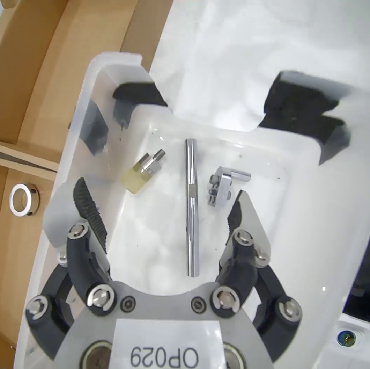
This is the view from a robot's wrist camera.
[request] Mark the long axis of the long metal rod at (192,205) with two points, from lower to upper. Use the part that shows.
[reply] (193,277) and (190,138)
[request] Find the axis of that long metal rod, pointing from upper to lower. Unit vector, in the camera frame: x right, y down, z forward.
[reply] [0.02, 1.00, -0.06]
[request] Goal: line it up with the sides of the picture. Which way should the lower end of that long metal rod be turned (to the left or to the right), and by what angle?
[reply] Turn it 1 deg left
